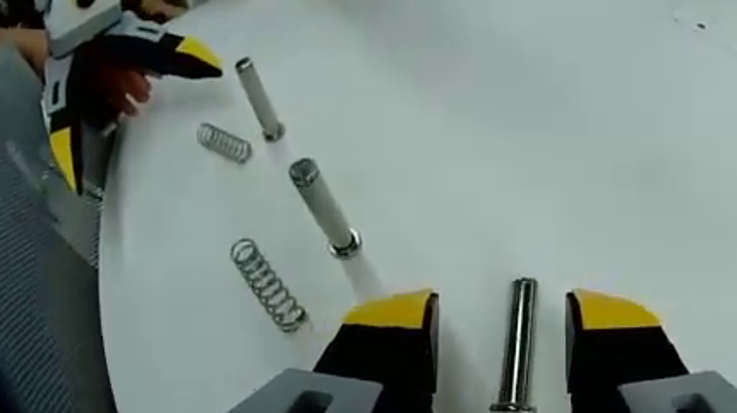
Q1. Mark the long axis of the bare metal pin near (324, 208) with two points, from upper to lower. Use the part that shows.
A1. (297, 160) and (353, 255)

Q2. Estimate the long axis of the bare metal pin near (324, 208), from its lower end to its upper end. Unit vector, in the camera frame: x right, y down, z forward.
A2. [-0.25, -0.57, -0.78]

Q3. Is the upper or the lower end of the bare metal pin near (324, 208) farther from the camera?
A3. lower

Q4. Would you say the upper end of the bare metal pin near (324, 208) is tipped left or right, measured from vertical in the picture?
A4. left

